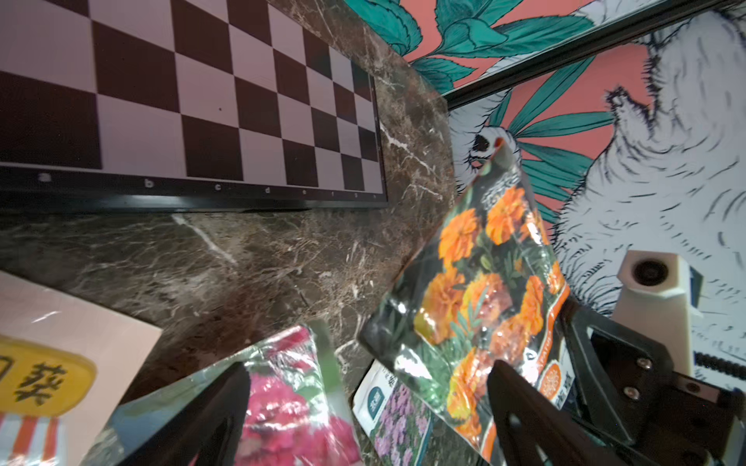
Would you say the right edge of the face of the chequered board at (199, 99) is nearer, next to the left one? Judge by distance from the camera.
no
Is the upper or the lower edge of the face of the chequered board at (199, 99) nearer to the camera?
the lower edge
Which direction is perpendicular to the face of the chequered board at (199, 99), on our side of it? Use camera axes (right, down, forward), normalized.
(0.81, -0.10, -0.58)
